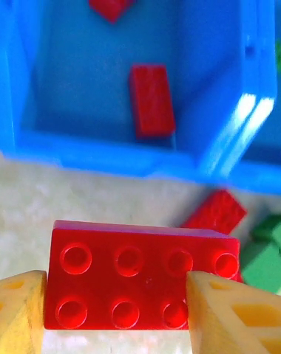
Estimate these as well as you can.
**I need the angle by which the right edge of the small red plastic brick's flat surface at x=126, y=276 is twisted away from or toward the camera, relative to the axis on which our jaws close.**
9 degrees away.

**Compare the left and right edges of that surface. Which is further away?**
Right.

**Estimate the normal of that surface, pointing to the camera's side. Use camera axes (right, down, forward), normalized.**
[0.23, -0.02, -0.97]

